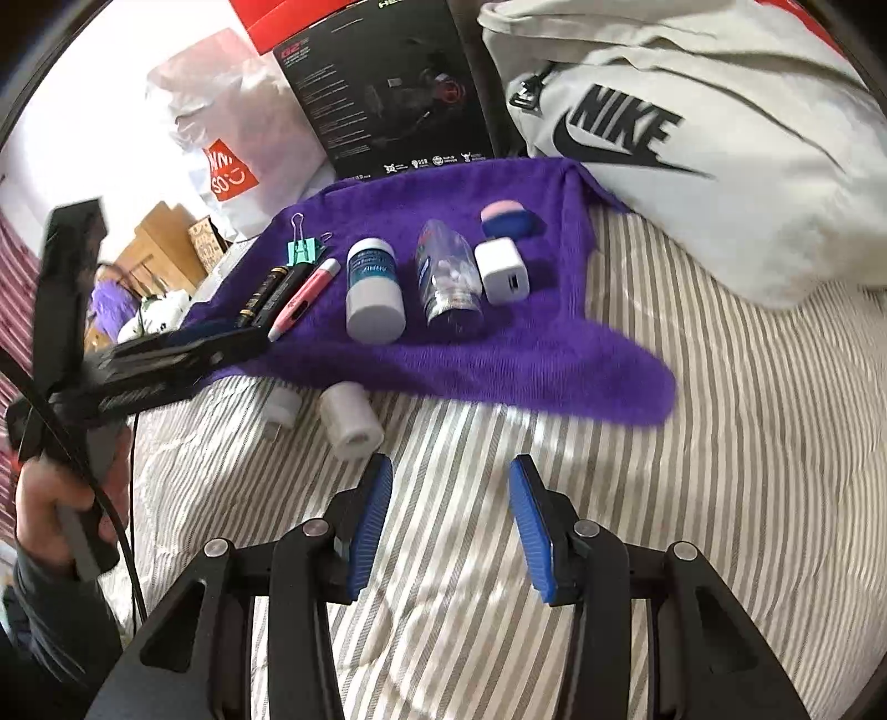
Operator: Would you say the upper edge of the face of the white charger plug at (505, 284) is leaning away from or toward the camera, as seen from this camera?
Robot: Toward.
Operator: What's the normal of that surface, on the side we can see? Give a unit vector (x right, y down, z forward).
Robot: x=0.07, y=0.77, z=-0.64
